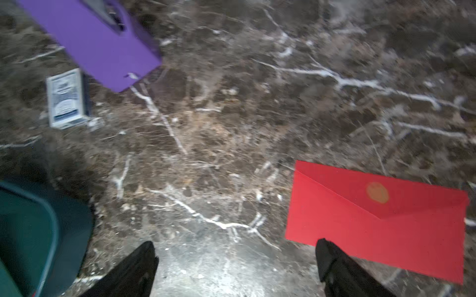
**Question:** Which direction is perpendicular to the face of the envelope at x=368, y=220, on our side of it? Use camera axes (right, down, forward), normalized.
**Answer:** [-0.11, -0.15, -0.98]

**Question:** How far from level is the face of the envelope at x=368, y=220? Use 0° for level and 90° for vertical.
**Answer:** 0°.

